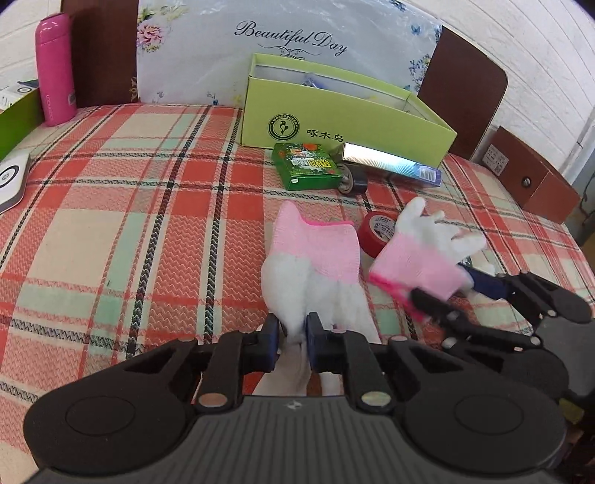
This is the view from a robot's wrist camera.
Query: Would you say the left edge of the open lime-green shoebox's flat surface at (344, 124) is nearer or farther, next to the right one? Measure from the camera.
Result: nearer
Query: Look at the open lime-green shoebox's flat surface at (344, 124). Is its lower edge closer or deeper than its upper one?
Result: deeper
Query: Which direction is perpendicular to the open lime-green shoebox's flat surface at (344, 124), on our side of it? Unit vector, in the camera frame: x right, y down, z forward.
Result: [0.09, 0.77, -0.63]
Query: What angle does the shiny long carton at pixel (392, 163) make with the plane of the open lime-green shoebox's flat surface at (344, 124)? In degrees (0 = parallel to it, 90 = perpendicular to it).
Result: 3 deg
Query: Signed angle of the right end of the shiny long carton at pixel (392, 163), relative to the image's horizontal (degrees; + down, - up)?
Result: 18
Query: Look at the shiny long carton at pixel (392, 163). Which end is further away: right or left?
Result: the right end
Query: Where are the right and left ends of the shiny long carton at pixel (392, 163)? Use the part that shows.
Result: (441, 181) and (342, 148)
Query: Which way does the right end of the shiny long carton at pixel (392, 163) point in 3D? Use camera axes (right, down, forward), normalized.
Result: [0.96, 0.14, 0.23]
